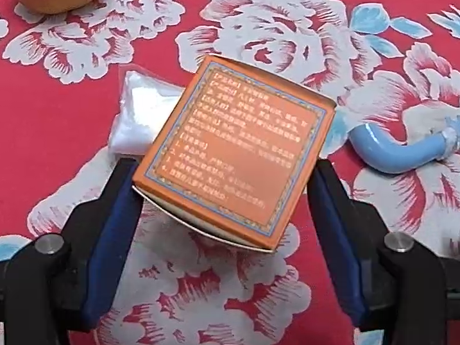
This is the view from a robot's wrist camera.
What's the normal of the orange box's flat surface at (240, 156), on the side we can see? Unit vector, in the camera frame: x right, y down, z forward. (0.02, -0.29, -0.96)
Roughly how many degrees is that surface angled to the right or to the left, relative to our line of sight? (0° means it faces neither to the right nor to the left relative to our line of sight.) right by 3°
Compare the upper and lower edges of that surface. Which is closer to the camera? lower
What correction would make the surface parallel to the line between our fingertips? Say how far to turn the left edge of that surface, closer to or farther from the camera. 0°
